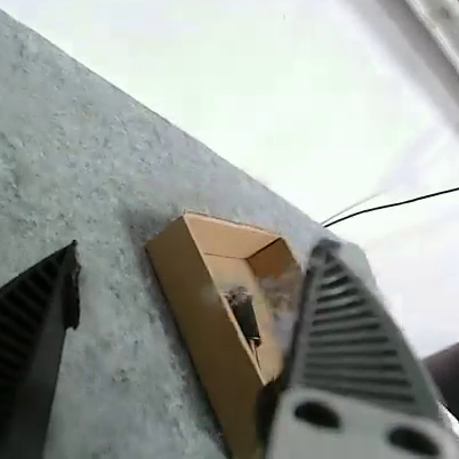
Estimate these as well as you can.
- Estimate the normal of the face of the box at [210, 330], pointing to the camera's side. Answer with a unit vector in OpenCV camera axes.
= x=-0.55, y=-0.10, z=-0.83
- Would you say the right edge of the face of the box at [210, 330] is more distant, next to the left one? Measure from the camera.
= no
